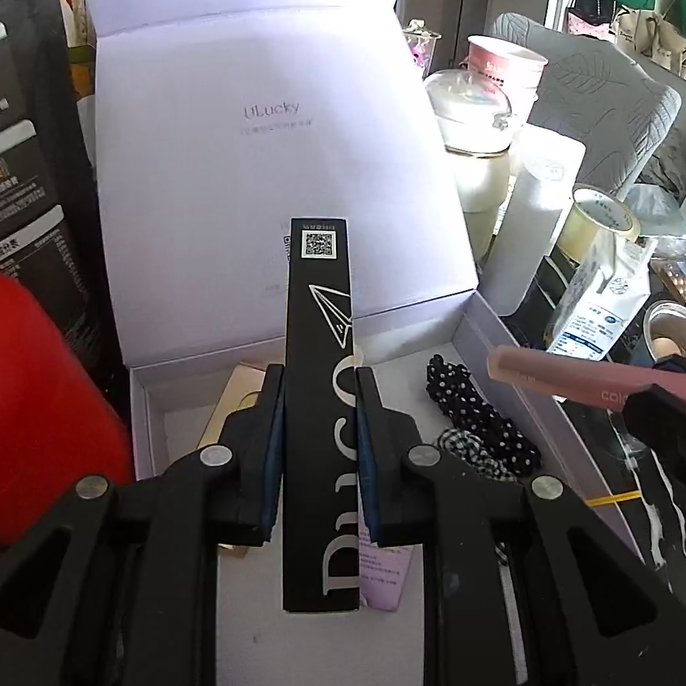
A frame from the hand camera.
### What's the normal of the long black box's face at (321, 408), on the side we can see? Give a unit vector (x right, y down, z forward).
(0.12, -0.37, -0.92)

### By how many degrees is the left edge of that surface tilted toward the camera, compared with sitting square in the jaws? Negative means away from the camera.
2

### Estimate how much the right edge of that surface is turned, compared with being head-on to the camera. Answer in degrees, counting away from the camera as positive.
4

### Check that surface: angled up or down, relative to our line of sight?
Up.

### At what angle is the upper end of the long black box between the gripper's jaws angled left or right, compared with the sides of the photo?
1° left.

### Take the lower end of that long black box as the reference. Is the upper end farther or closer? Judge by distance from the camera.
Farther.

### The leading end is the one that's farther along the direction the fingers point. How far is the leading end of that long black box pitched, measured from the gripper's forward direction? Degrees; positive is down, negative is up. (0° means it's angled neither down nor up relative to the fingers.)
-43

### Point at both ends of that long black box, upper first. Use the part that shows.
(313, 218) and (322, 612)

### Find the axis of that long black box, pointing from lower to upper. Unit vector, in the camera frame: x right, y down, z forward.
(-0.05, -0.93, 0.37)

